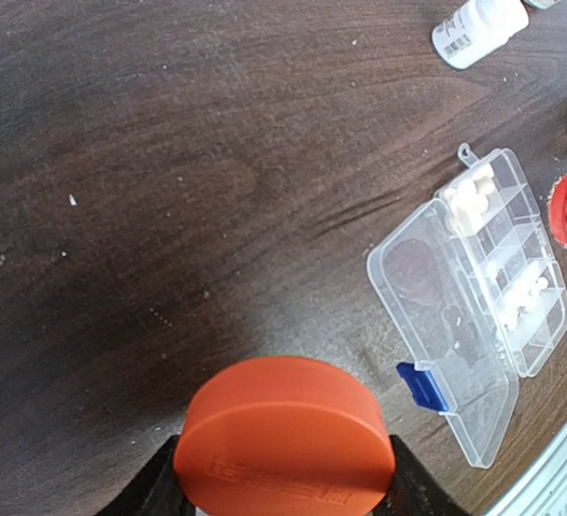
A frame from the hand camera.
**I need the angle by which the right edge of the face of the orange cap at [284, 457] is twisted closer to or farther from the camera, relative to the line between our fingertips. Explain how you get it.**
Normal (right, down, forward): (0.00, 0.24, -0.97)
Line between the fingertips: (1.00, 0.00, 0.00)
Result: 0°

